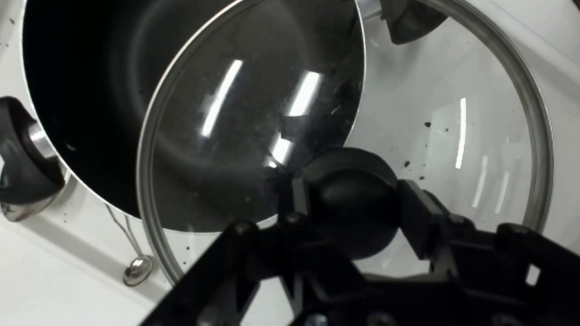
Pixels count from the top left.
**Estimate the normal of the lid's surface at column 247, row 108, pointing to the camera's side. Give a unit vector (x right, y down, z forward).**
[0.02, 0.17, -0.98]

